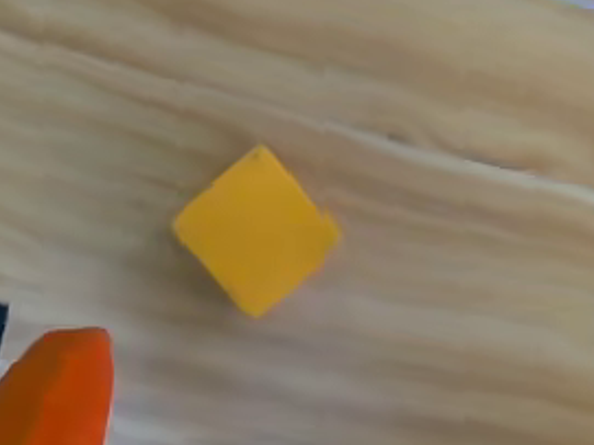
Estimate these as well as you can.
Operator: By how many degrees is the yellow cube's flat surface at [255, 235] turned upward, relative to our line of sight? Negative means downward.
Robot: -1
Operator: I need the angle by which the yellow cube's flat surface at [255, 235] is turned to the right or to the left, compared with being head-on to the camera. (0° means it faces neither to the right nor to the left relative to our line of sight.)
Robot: 6° right.
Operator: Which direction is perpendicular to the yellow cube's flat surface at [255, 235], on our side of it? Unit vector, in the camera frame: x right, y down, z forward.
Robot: [0.16, 0.01, -0.99]
